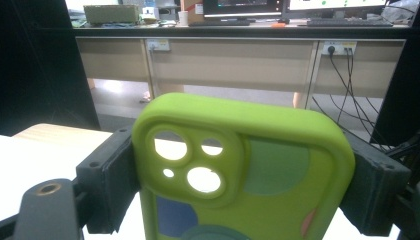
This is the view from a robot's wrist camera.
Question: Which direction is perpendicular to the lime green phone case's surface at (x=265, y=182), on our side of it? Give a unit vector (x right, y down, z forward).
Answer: (-0.15, 0.36, -0.92)

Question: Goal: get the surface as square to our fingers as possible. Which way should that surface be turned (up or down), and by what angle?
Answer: turn it up by 3 deg

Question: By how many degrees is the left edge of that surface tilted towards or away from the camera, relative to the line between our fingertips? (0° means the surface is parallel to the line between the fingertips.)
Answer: away from the camera by 9 deg

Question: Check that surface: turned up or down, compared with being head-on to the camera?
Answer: down

